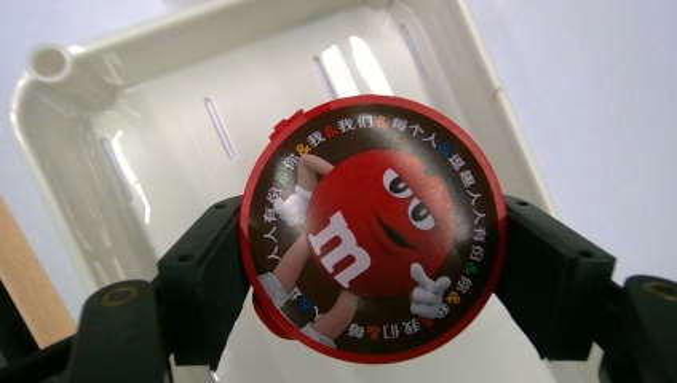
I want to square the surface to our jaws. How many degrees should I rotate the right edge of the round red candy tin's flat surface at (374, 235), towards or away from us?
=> 0°.
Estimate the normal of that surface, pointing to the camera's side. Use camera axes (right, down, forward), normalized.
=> x=0.00, y=-0.01, z=-1.00
